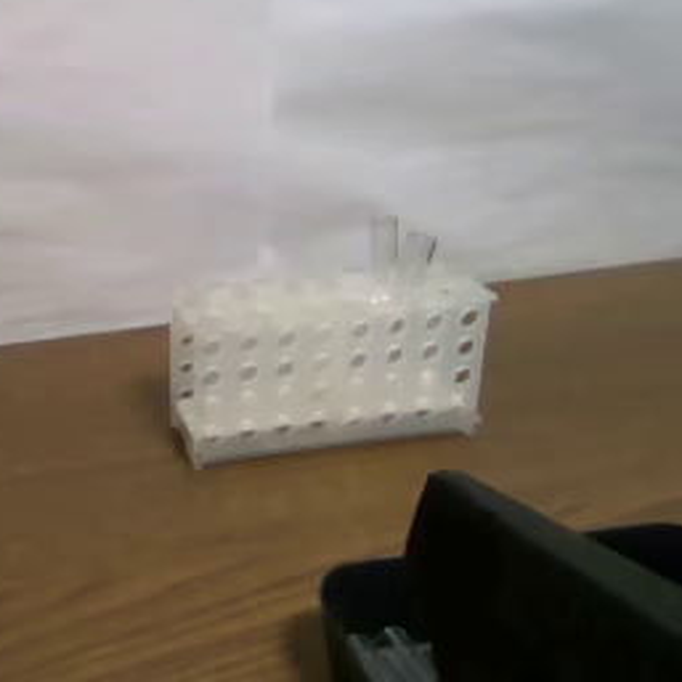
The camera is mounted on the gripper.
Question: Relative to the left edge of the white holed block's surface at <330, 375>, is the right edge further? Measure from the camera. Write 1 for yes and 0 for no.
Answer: 1

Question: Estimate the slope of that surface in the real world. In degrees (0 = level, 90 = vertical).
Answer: 89 degrees

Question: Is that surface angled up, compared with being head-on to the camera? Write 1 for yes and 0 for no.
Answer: 0

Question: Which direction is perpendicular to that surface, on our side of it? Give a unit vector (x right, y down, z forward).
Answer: [0.42, 0.43, -0.80]

